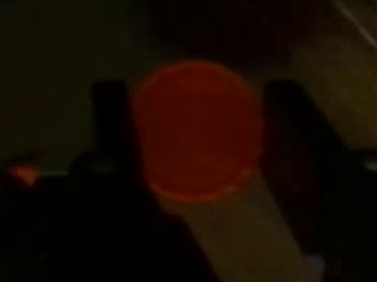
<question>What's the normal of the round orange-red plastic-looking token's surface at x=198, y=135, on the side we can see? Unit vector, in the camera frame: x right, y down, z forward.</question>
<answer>(0.14, -0.22, -0.97)</answer>
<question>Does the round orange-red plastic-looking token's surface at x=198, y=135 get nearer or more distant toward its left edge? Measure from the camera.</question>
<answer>nearer</answer>
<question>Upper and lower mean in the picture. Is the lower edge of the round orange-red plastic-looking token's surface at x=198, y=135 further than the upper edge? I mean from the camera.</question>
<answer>no</answer>
